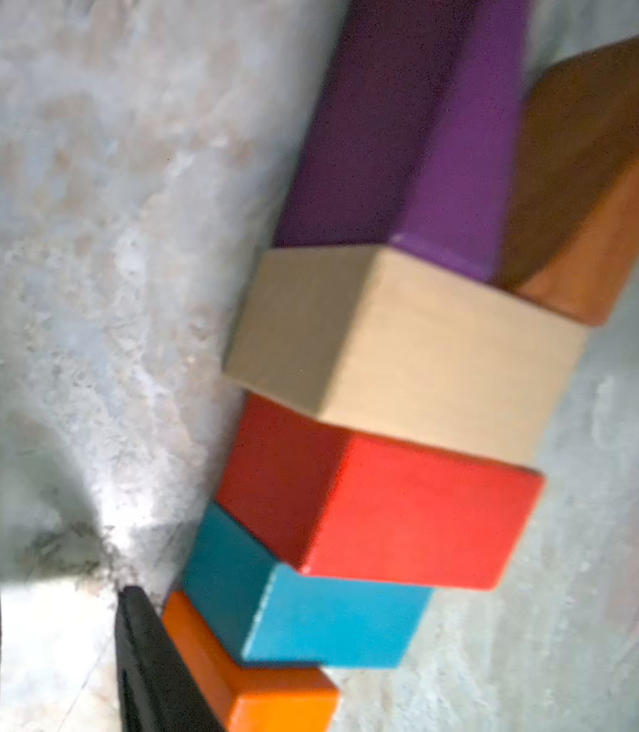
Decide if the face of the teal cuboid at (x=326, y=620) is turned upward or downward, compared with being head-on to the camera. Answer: Down
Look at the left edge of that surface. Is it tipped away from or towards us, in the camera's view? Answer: Towards
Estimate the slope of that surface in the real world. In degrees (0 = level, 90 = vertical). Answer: 1 degree
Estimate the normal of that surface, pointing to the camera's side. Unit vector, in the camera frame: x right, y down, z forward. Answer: (0.69, 0.24, -0.68)
